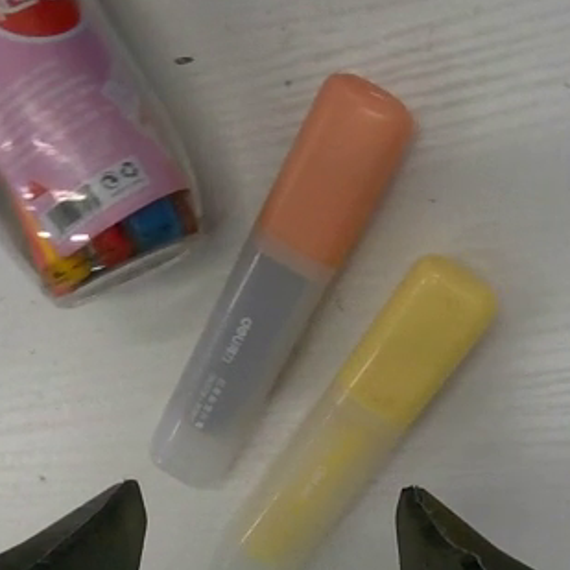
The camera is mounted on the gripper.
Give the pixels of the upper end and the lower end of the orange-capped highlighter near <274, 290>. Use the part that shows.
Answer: <382, 89> and <174, 476>
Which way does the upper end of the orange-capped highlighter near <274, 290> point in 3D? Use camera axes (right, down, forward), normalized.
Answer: (0.46, -0.83, -0.32)
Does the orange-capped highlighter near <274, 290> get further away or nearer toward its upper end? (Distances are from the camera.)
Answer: nearer
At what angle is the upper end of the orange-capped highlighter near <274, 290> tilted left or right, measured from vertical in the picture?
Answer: right by 28°
